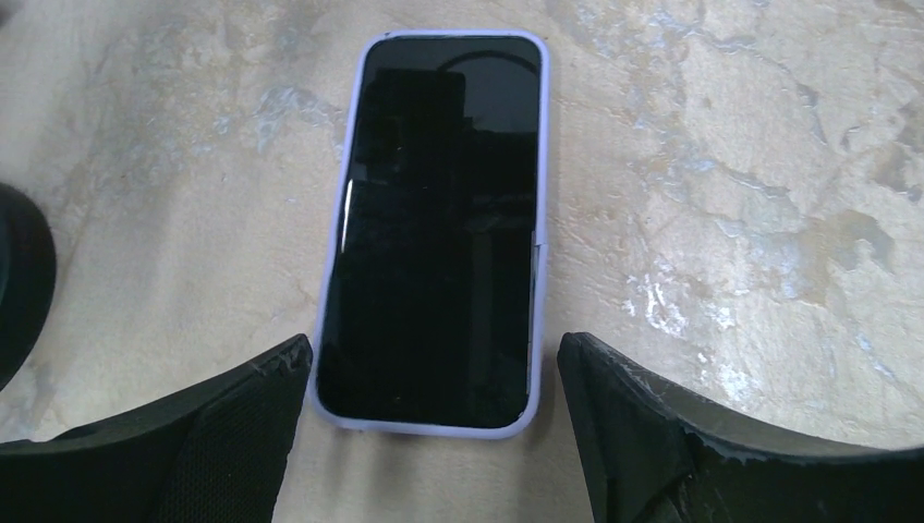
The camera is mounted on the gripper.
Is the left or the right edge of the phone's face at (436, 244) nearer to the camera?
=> right
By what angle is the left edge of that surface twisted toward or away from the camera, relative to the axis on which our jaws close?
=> 7 deg away
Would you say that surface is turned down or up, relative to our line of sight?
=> up
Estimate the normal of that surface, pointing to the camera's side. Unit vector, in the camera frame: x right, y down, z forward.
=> x=-0.14, y=-0.28, z=-0.95
